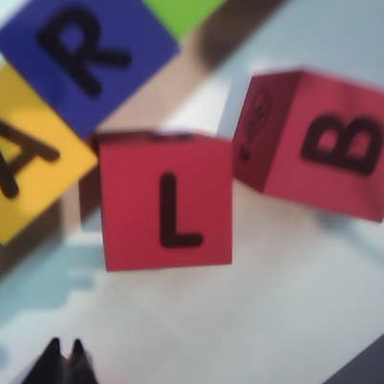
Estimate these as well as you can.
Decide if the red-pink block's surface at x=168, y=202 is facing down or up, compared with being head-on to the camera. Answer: Down
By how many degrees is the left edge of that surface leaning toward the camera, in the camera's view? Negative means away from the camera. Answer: 10
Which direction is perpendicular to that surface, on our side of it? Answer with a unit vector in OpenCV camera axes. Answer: (0.22, 0.20, -0.96)
